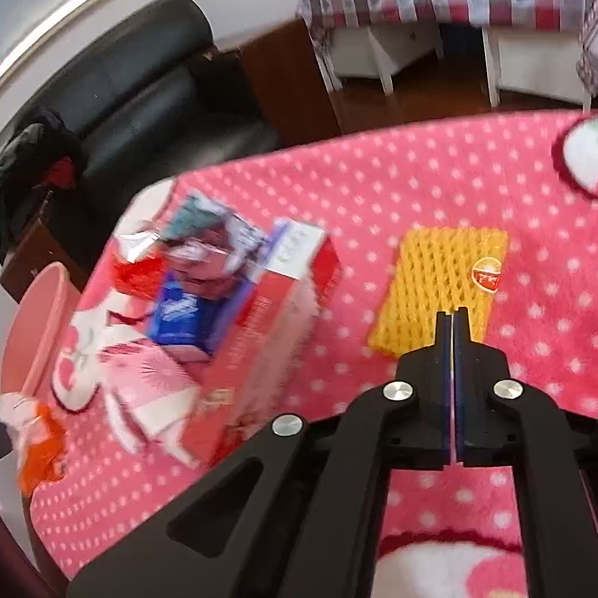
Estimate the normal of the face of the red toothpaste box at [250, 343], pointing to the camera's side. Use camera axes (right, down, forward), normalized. (-0.40, -0.50, -0.76)
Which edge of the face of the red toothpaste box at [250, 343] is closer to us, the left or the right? Right
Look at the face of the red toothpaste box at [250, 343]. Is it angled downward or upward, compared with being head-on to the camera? Up
